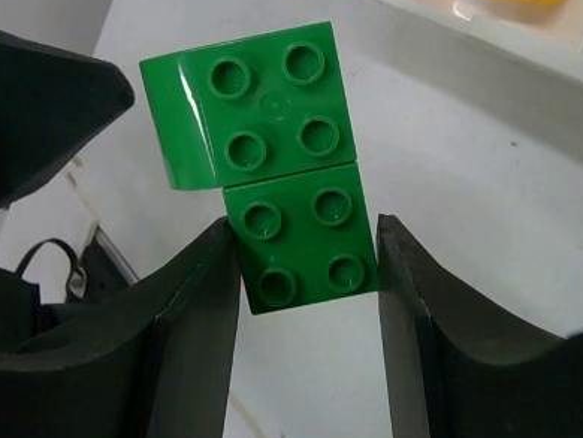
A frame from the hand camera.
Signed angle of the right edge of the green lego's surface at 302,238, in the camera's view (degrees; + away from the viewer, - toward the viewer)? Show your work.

Normal (right, down, forward): x=-0.02, y=0.27, z=-0.96
Result: 0

